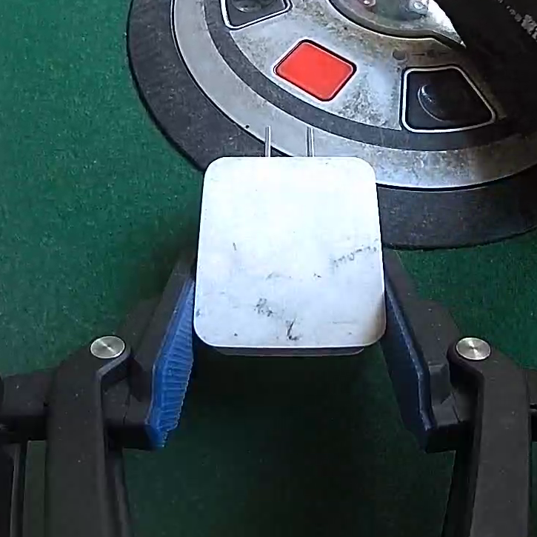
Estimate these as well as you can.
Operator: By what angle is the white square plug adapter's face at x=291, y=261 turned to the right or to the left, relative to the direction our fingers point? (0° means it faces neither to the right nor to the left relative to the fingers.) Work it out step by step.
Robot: Normal (right, down, forward): [-0.03, -0.24, -0.97]
Fingers: [0.03, -0.49, 0.87]
Result: left by 1 degree
